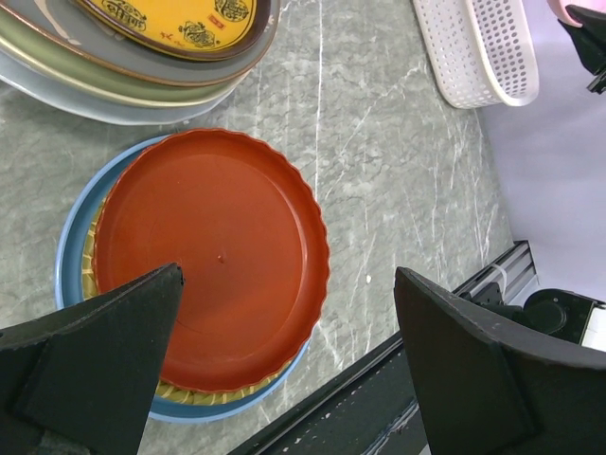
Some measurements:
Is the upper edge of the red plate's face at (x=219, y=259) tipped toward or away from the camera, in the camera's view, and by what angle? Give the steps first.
Normal (right, down, forward): x=0.64, y=-0.11, z=-0.76
Result: Away from the camera by 3°.
